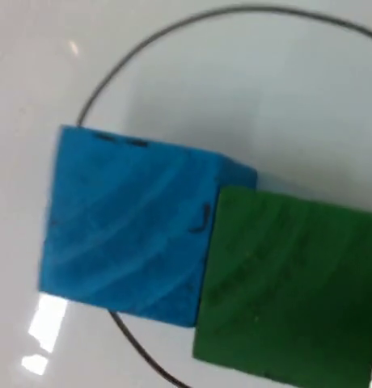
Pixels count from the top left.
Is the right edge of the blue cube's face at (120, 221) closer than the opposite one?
Yes.
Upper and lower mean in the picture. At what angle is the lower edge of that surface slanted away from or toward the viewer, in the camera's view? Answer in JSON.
{"direction": "none", "degrees": 0}
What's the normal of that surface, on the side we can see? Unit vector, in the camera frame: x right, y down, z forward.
x=-0.32, y=-0.05, z=-0.95
